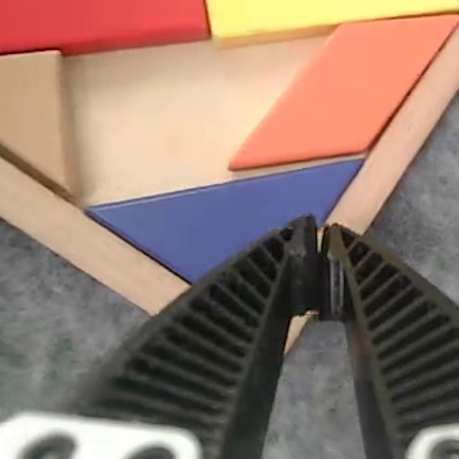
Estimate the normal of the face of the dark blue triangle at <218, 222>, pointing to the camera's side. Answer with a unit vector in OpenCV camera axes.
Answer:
[-0.03, -0.07, -1.00]
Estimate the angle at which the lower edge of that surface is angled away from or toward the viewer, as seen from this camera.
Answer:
Toward by 4 deg
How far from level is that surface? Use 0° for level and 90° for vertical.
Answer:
3 deg
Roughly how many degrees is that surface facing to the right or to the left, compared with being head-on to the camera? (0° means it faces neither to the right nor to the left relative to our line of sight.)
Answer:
Left by 2 deg
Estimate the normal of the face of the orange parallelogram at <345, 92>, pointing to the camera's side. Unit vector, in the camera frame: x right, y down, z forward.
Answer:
[-0.02, -0.03, -1.00]
